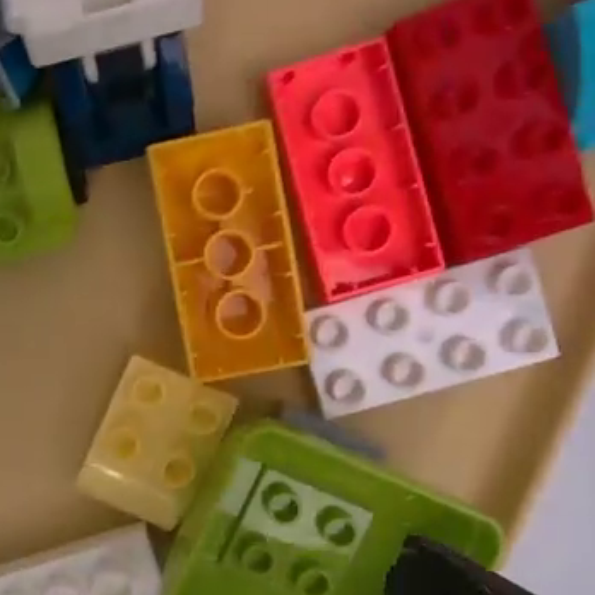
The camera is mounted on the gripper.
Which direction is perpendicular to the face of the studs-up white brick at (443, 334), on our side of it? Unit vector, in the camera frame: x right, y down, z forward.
x=0.17, y=0.05, z=-0.98
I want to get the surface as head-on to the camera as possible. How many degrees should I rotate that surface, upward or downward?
Turn it 6° up.
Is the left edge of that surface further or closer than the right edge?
Closer.
